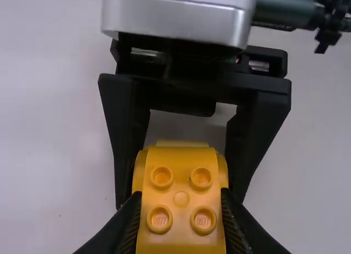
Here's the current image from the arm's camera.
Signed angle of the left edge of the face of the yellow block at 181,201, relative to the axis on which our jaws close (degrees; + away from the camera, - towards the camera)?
-2
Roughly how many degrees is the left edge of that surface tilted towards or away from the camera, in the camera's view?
towards the camera by 2°
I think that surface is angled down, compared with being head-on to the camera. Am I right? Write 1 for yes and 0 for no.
0
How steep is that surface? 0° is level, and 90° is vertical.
3°
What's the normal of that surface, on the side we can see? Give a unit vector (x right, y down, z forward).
[0.00, -0.55, -0.83]
